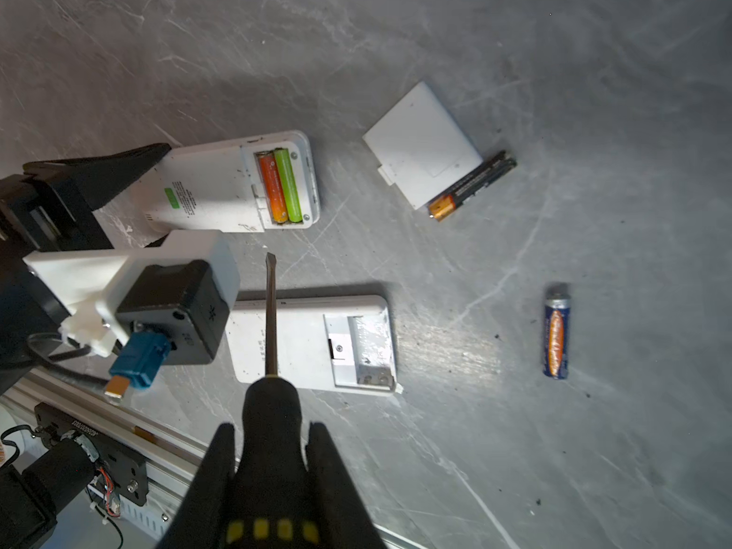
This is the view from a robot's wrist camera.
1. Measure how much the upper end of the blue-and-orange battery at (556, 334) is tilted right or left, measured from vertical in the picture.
2° right
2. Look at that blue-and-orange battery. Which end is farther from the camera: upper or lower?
the lower end
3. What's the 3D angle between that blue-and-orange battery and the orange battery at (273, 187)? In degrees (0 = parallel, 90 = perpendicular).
17°
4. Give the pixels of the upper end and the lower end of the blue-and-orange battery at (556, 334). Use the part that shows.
(557, 292) and (554, 378)
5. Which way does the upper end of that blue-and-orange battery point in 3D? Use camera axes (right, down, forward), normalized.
(-0.07, -0.96, -0.26)
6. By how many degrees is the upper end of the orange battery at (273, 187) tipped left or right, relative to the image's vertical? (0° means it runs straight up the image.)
12° left
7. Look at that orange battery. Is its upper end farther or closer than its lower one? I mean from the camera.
closer
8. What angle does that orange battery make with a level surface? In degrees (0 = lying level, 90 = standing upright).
15°
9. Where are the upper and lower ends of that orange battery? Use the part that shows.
(265, 150) and (281, 223)
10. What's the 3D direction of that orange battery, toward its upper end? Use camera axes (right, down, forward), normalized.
(-0.08, -0.84, -0.53)
